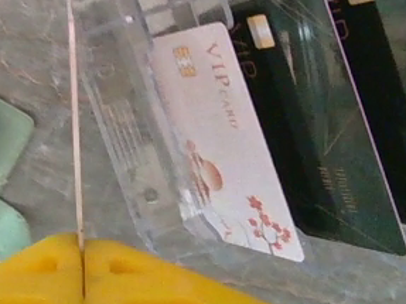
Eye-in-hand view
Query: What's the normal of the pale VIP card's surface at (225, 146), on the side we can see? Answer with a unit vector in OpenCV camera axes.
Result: x=-0.76, y=0.39, z=-0.52
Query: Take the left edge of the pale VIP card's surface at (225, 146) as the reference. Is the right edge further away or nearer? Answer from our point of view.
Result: Nearer.
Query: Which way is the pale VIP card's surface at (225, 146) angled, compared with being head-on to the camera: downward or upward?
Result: Down.
